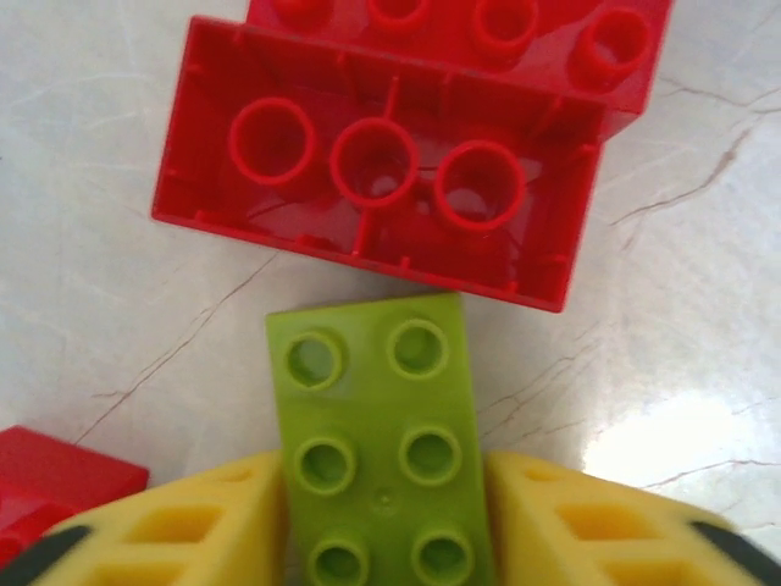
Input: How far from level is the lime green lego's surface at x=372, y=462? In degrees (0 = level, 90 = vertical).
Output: 1 degree.
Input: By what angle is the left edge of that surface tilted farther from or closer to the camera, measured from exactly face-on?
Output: Farther from the camera by 6 degrees.
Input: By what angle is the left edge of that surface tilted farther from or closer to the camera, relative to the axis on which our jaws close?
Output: Farther from the camera by 4 degrees.
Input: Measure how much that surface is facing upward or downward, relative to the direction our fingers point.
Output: Upward by 24 degrees.
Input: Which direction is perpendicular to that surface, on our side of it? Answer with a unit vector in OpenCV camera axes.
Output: (-0.06, 0.04, -1.00)
